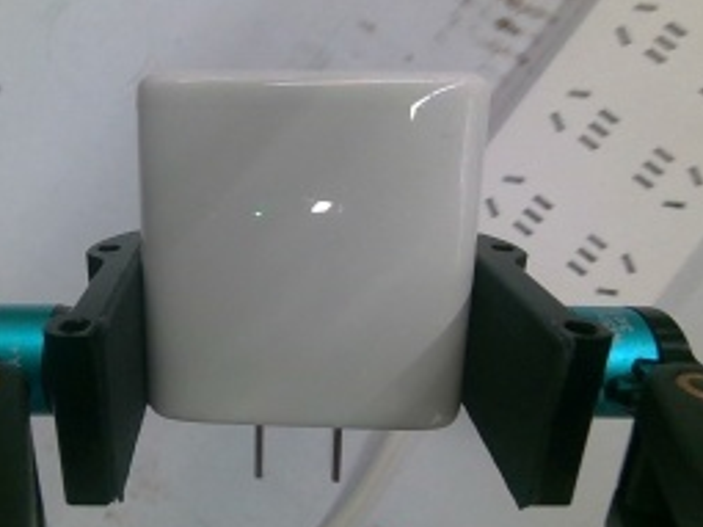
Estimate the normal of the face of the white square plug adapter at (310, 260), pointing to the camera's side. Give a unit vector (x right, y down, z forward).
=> x=0.12, y=0.24, z=-0.96
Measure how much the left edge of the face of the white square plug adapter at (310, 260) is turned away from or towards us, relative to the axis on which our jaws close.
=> 3 degrees away
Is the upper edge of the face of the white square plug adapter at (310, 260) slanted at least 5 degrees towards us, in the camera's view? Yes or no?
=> Yes
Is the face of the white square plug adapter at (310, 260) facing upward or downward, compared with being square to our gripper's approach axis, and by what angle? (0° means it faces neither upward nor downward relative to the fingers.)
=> 3 degrees up
